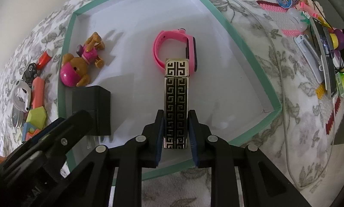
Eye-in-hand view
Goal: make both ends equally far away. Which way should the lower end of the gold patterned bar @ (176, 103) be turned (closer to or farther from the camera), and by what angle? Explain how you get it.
Ends: lower (174, 148); upper (177, 58)
Axis, upper to lower (right, down, forward): x=-0.03, y=0.99, z=0.12
Result: turn it 8° closer to the camera

